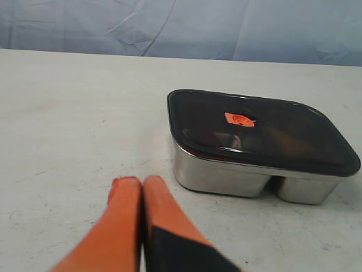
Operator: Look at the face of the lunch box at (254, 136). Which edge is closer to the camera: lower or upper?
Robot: the lower edge
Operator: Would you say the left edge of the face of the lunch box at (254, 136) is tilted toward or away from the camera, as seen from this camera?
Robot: toward
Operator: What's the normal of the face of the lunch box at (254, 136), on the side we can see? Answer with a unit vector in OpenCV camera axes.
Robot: (0.18, -0.81, -0.55)
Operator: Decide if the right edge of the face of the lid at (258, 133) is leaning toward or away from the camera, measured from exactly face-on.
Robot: away
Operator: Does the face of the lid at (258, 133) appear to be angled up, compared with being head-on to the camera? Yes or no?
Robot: yes
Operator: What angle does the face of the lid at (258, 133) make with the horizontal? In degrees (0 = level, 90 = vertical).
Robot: 2 degrees
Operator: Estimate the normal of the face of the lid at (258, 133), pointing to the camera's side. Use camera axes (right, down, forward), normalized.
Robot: (0.18, -0.82, -0.55)
